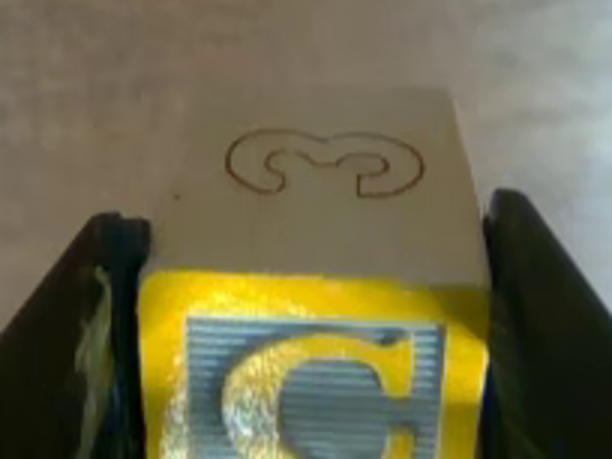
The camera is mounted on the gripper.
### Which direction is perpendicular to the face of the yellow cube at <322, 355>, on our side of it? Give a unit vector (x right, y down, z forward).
[-0.01, 0.56, -0.83]

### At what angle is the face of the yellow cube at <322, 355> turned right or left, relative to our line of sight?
0°

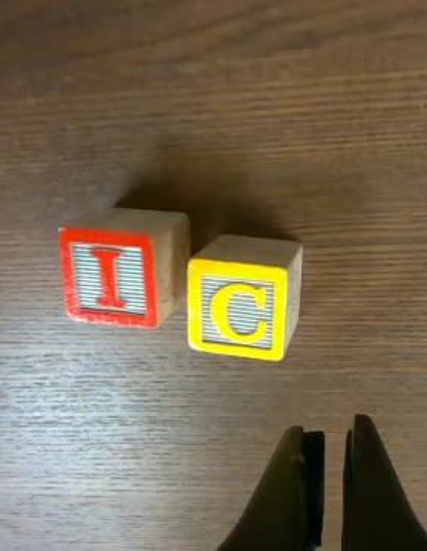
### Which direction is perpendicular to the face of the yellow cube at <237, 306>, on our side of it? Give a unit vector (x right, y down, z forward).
[-0.33, 0.34, -0.88]

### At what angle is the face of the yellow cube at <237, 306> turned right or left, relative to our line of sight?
18° left

